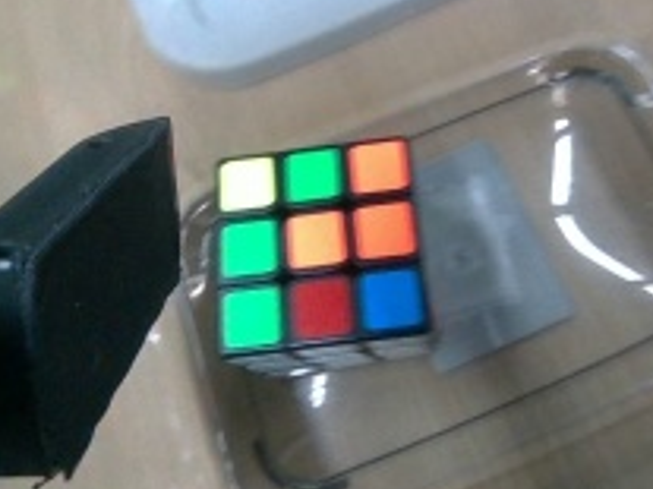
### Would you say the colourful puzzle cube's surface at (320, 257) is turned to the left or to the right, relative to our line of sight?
left

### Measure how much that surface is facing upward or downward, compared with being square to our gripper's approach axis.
42° up

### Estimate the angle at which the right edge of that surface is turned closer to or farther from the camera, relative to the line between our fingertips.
8° closer

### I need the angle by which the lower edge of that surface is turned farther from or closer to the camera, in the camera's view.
14° closer

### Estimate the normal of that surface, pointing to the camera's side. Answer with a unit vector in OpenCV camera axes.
(-0.20, -0.26, -0.95)

